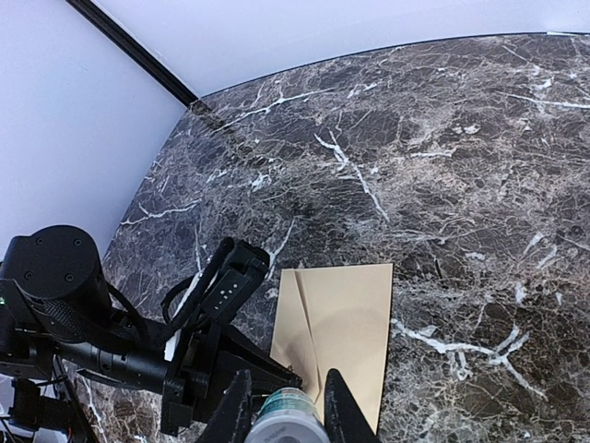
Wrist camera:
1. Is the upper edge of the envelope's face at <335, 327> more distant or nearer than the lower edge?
More distant.
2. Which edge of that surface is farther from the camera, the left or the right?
Left.
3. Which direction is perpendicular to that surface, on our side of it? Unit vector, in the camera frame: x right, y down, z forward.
x=-0.53, y=-0.48, z=-0.70
